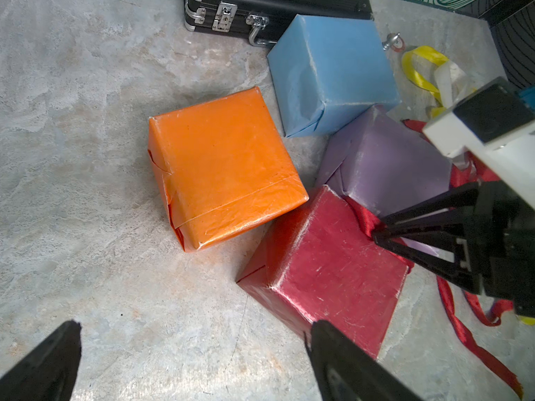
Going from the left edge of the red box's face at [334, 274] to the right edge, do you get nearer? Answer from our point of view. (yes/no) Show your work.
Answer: Normal (right, down, forward): x=0.48, y=-0.23, z=-0.85
Result: no
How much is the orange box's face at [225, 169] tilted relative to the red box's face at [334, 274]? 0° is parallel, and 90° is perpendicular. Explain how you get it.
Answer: Normal (right, down, forward): x=0.47, y=-0.21, z=-0.86
Other normal: x=0.48, y=-0.23, z=-0.85
Result: 1°
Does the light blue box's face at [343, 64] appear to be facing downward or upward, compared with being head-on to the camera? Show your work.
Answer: Normal (right, down, forward): x=0.46, y=-0.20, z=-0.86
Result: upward
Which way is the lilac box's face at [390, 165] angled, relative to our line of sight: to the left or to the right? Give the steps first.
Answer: Normal (right, down, forward): x=0.45, y=-0.23, z=-0.86
Result: to the right
